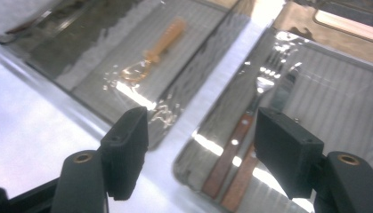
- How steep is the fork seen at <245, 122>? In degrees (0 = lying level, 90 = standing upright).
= 1 degree
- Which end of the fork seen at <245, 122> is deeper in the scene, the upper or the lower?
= upper
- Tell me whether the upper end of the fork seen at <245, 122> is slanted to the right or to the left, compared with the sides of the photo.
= right
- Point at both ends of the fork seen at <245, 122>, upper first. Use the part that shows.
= <284, 44> and <207, 194>
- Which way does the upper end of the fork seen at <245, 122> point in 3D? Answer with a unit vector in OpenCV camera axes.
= [0.52, -0.79, 0.34]
